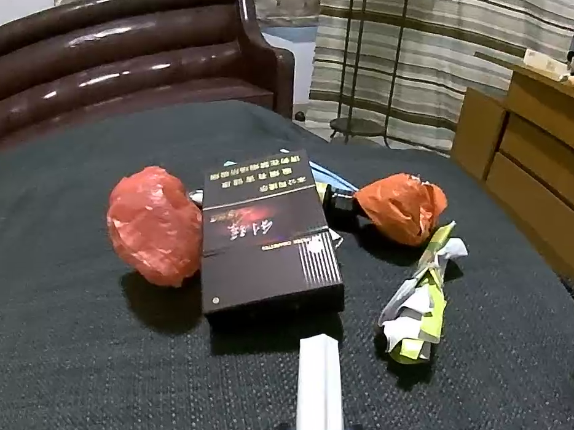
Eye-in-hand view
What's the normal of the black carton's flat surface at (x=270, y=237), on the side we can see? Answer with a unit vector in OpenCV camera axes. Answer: [-0.15, -0.69, -0.71]
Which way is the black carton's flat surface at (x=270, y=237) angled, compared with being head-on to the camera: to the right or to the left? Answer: left
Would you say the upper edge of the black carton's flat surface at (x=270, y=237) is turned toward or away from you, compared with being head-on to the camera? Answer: away
